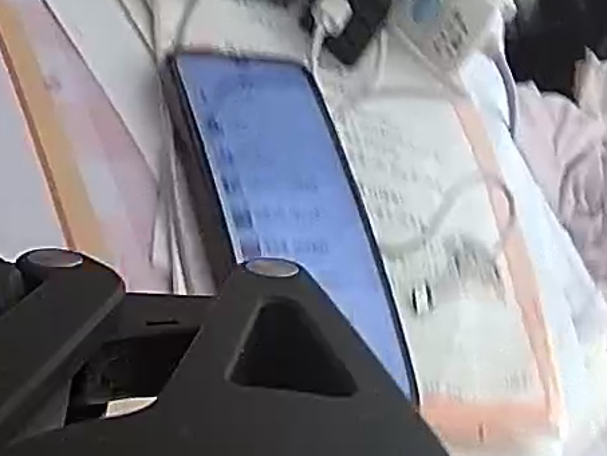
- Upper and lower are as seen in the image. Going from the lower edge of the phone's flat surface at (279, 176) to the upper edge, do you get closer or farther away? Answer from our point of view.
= Farther away
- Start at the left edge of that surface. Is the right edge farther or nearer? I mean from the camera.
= Farther
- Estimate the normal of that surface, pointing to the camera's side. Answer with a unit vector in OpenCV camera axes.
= [0.54, -0.56, -0.63]
